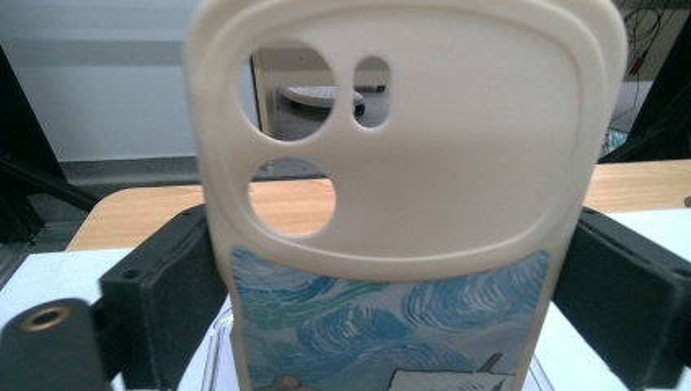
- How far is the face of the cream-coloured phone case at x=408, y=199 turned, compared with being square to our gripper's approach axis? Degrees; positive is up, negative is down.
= -3
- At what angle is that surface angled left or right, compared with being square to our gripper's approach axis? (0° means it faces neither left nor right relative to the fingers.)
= Right by 2°.
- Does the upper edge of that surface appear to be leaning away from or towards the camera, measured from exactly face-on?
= Towards.
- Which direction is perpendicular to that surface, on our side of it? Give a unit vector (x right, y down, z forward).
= x=0.03, y=0.35, z=-0.94
